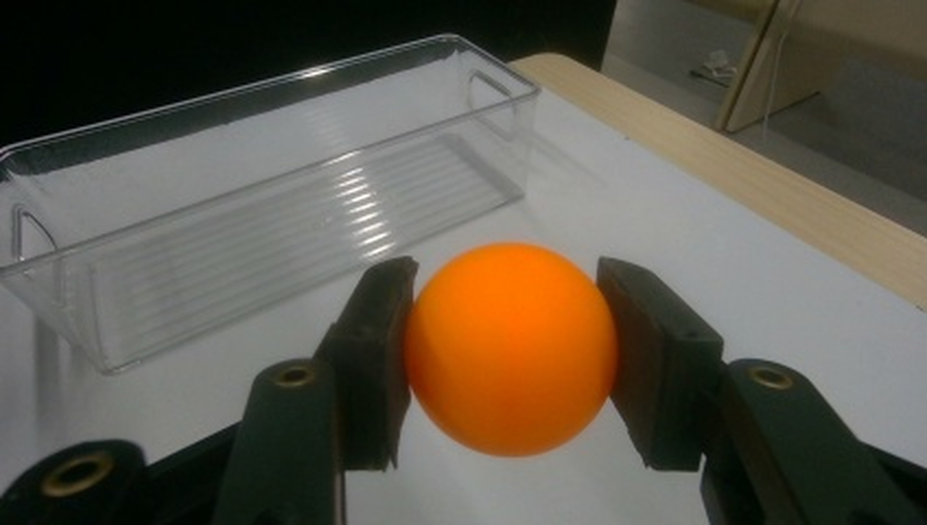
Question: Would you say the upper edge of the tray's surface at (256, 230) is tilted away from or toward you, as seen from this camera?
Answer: Toward me.

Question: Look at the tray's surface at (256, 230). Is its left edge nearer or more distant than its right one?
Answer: Nearer.

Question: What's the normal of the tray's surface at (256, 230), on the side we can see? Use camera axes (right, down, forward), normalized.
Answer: x=0.52, y=0.69, z=-0.50

